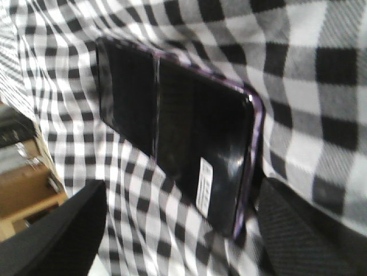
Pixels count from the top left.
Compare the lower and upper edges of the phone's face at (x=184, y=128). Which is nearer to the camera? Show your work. Normal (right, down, forward): x=-0.79, y=0.26, z=-0.55
Result: the upper edge
